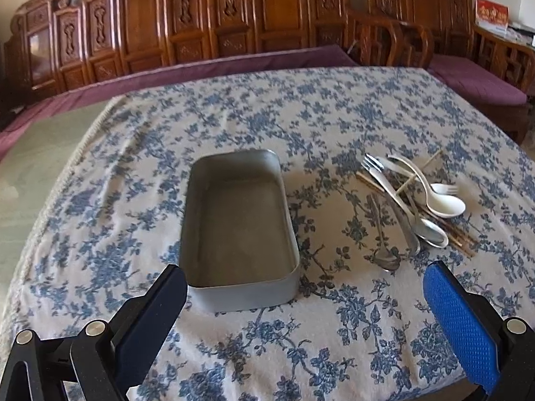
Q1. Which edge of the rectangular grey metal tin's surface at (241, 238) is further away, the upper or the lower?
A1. Upper.

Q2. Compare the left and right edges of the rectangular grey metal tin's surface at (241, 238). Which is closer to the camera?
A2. Right.

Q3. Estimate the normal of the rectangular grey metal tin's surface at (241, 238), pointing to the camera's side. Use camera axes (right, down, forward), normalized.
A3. [-0.08, -0.70, -0.71]

